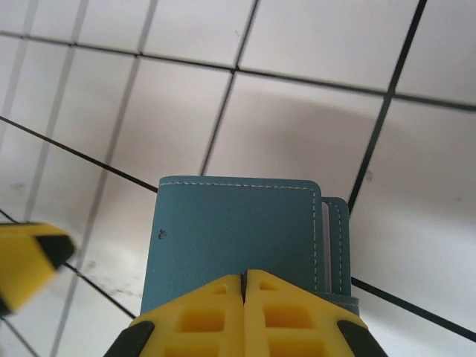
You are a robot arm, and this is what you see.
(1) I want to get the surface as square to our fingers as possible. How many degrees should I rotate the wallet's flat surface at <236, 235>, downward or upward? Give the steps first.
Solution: Normal (right, down, forward): (-0.09, -0.30, -0.95)
Fingers: (0.00, -0.44, 0.90)
Result: turn it down by 44 degrees
